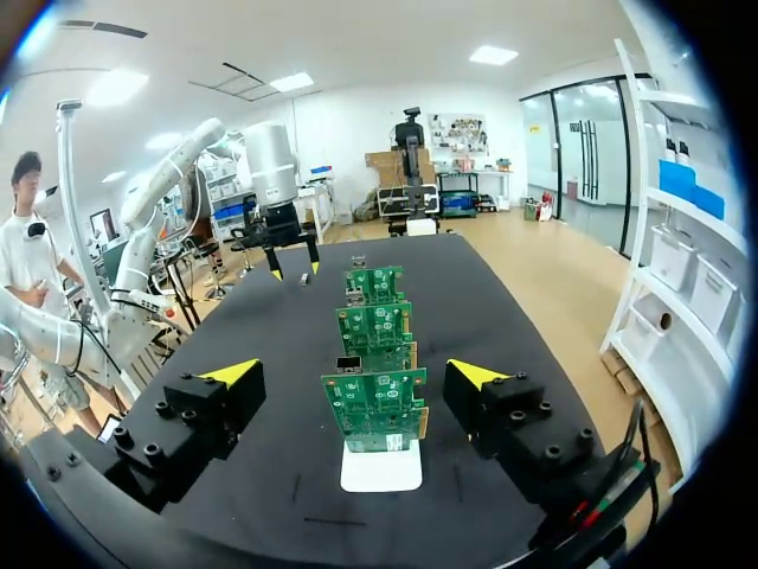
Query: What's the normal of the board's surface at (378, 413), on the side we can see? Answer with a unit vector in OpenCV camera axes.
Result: x=0.02, y=0.47, z=-0.88
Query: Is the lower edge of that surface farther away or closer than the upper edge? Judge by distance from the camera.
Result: farther away
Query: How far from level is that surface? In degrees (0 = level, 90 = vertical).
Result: 90 degrees
